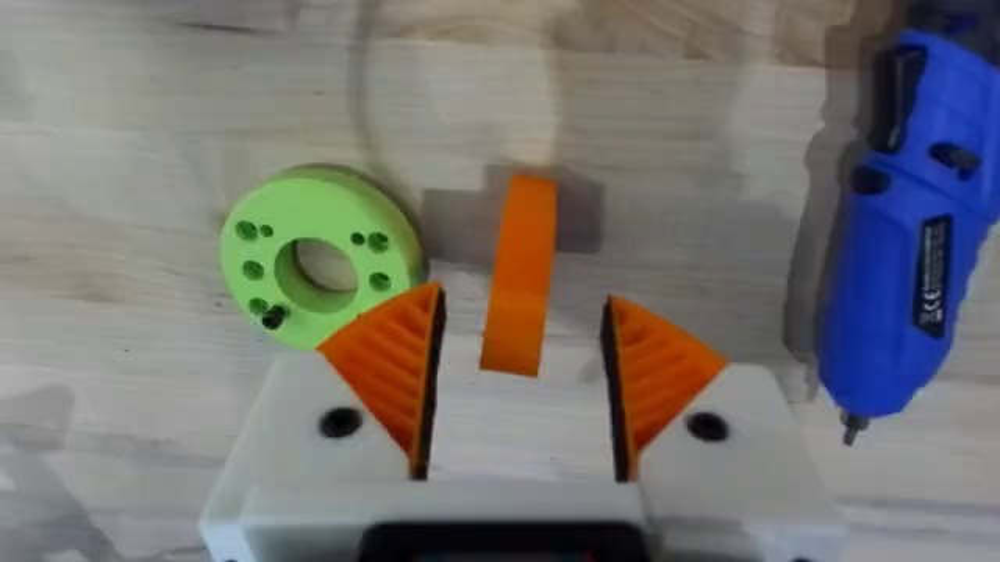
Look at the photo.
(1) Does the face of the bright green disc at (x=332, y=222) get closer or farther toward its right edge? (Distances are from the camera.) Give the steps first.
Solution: Normal (right, down, forward): [-0.10, 0.46, -0.88]
Result: Closer
